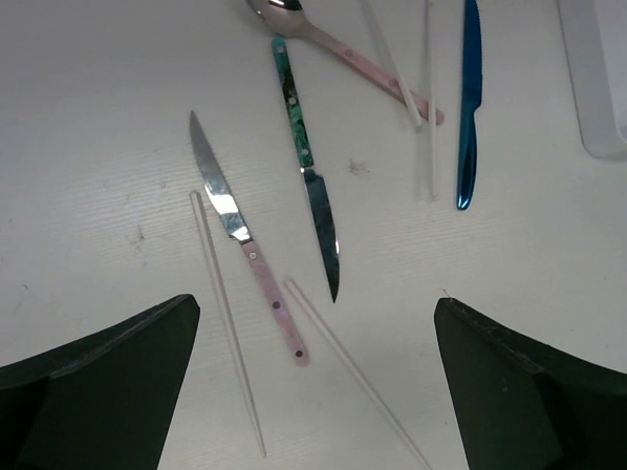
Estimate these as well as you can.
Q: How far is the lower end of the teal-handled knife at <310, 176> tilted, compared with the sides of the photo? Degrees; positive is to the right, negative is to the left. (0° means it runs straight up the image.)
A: 14
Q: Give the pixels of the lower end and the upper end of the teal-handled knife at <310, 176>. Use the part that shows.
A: <342, 299> and <275, 37>
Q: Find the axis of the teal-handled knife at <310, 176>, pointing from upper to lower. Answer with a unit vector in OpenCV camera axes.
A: x=0.25, y=0.97, z=-0.02
